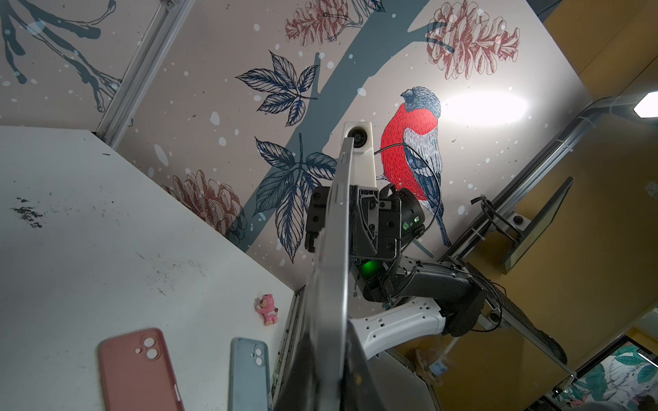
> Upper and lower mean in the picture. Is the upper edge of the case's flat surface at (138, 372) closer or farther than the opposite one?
farther
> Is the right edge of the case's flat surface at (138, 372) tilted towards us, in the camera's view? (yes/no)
no
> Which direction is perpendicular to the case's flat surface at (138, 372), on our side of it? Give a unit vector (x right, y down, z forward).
x=0.63, y=-0.75, z=-0.20
